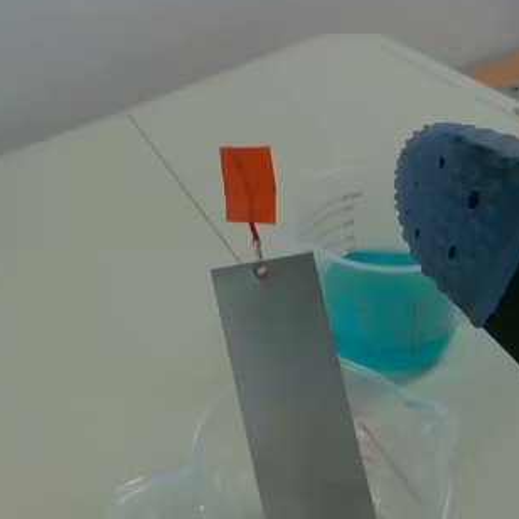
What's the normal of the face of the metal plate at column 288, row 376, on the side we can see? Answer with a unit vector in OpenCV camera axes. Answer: x=0.13, y=0.17, z=-0.98
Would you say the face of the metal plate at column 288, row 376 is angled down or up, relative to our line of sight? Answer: down
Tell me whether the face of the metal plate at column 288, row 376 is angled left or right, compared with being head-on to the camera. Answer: right
